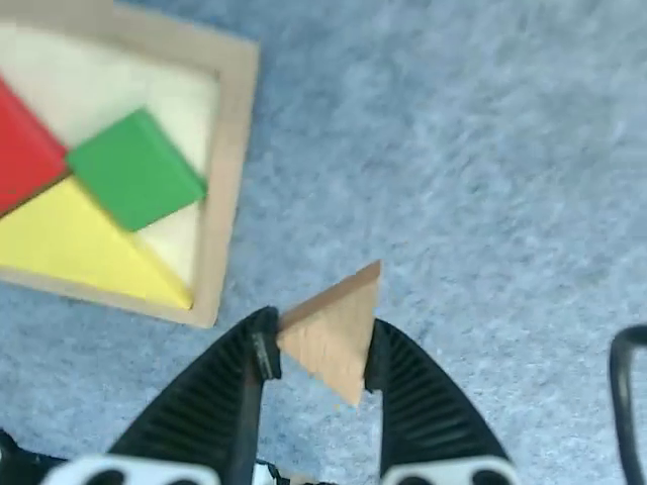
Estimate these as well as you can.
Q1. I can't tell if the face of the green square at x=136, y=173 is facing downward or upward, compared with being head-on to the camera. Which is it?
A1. downward

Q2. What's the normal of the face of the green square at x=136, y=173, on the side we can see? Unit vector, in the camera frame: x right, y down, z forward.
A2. (-0.05, 0.50, -0.86)

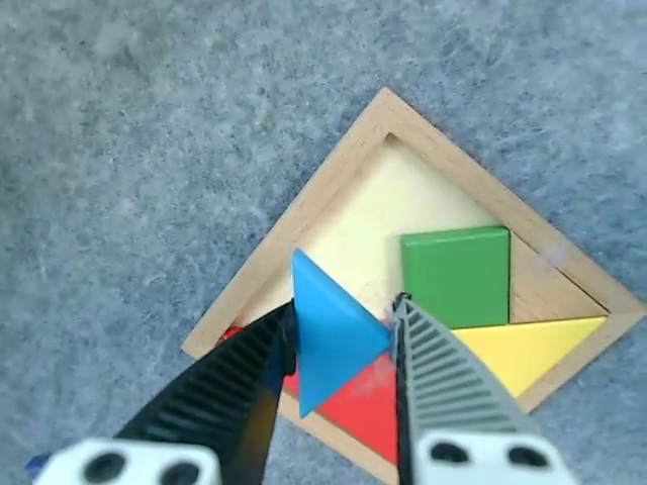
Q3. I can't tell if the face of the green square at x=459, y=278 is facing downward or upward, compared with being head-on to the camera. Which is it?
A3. downward

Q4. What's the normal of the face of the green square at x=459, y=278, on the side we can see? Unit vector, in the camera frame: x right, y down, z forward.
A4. (-0.05, 0.32, -0.95)

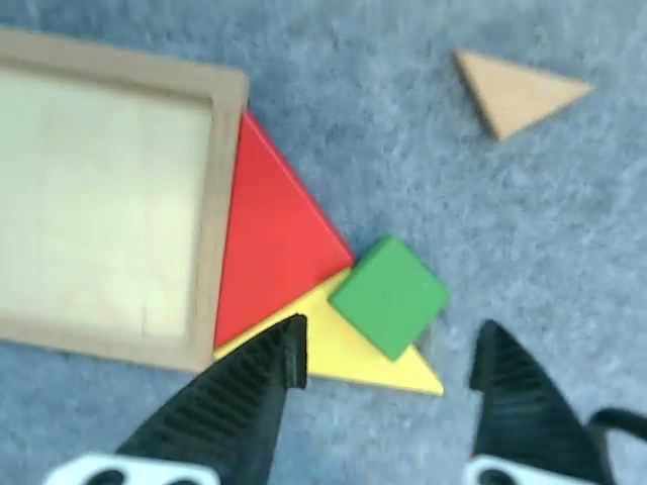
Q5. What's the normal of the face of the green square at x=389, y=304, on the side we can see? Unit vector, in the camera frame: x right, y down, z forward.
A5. (-0.01, 0.21, -0.98)

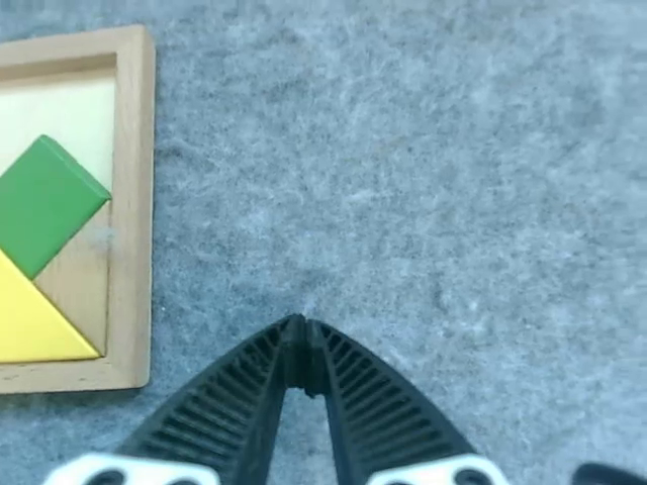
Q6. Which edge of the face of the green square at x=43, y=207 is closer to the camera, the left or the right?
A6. the right edge

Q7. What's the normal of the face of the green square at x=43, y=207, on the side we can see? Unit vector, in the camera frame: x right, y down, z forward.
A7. (-0.11, -0.19, -0.98)

